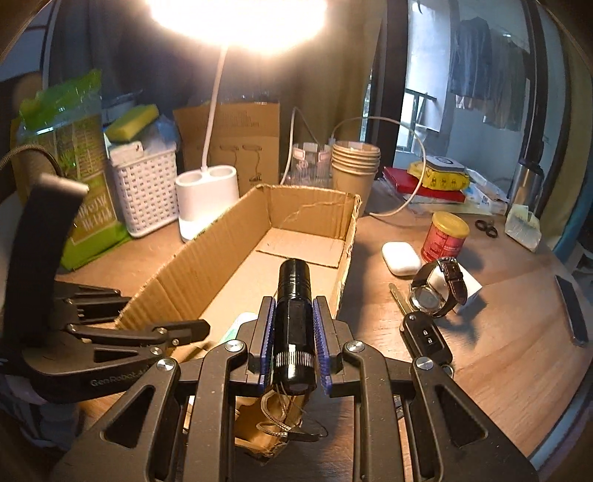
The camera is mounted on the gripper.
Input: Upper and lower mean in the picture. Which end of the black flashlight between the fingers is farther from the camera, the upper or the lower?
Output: upper
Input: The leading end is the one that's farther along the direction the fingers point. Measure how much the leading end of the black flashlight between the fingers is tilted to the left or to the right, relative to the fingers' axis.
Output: 2° right
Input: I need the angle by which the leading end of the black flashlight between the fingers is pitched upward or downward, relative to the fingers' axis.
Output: 20° up
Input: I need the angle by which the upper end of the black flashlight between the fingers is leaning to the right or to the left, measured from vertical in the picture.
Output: 2° right
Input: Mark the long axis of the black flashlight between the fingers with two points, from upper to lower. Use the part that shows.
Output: (x=297, y=259) and (x=292, y=395)
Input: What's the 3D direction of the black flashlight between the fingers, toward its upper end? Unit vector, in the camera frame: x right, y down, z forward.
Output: x=0.02, y=-0.56, z=0.83
